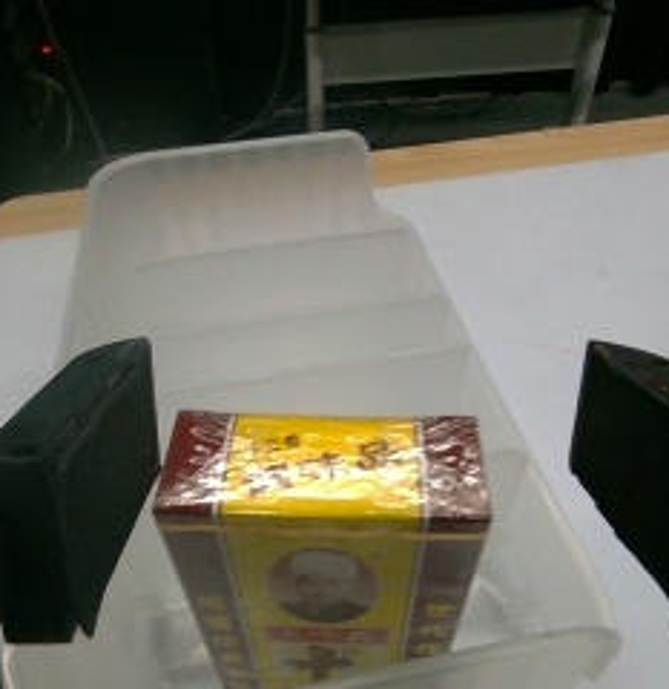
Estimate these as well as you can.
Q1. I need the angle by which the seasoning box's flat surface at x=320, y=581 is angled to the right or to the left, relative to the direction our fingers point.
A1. Left by 3°

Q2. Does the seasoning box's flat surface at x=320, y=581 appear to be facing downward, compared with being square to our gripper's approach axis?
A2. Yes

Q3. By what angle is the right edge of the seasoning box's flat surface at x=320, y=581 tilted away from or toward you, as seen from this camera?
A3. Toward by 4°

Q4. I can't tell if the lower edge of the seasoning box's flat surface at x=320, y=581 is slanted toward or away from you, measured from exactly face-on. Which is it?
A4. Away

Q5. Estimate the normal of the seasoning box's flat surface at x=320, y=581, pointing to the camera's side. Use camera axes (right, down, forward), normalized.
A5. [-0.01, 0.62, -0.78]

